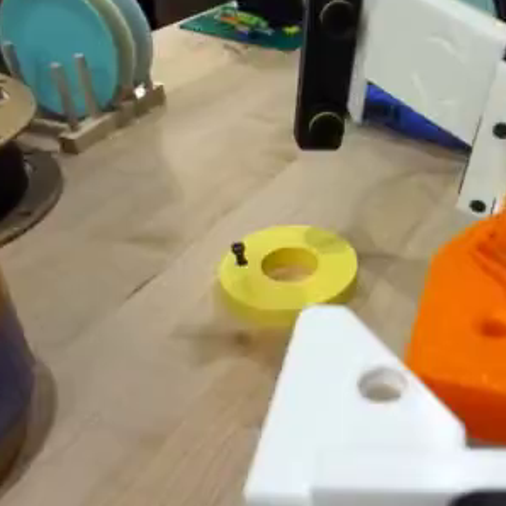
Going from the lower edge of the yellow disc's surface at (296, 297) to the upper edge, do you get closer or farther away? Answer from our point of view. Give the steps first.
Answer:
Normal (right, down, forward): x=-0.10, y=-0.79, z=-0.61
Result: Farther away.
